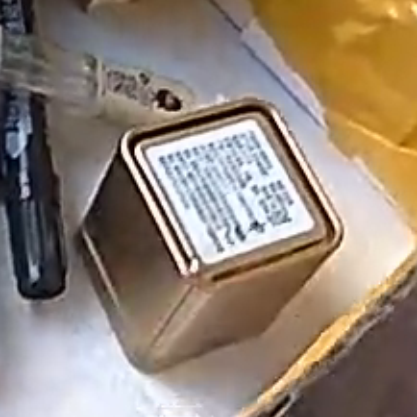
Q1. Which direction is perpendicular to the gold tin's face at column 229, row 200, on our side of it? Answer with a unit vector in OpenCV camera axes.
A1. (0.31, -0.50, -0.81)

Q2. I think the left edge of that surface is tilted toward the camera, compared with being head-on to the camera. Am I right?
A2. yep

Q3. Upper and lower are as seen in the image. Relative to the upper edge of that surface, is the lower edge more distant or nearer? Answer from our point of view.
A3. nearer

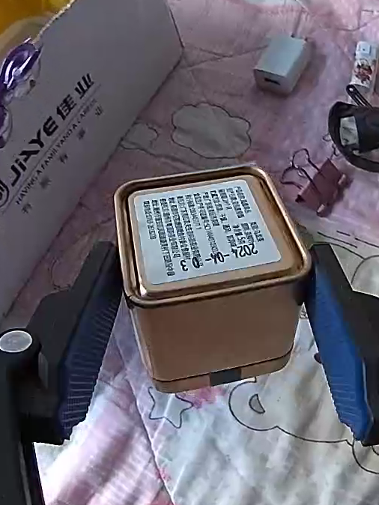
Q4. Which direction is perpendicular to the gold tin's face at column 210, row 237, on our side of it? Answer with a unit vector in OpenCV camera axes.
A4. (-0.04, -0.66, -0.75)

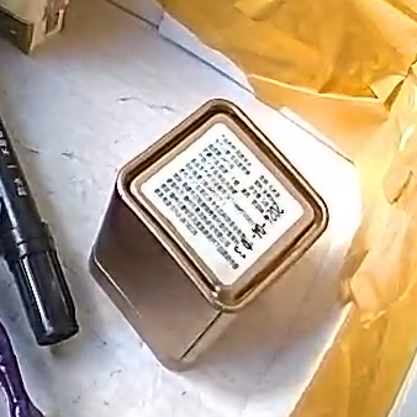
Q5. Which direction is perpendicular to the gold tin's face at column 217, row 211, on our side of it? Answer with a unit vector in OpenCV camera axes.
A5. (0.26, -0.46, -0.85)

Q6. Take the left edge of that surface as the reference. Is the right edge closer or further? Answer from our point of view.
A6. further

